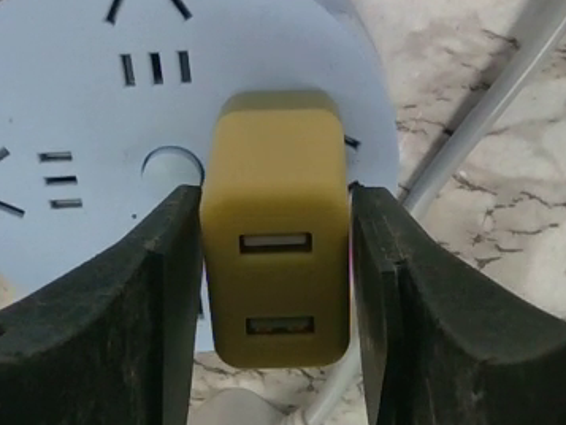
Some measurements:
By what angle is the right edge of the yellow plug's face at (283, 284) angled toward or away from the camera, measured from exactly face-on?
2 degrees toward the camera
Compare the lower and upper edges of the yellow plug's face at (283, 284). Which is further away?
The lower edge
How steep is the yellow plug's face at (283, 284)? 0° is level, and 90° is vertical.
2 degrees
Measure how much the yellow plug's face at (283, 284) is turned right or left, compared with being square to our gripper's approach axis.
0 degrees
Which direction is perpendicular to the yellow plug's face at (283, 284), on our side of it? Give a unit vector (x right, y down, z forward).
(-0.03, 0.49, -0.87)
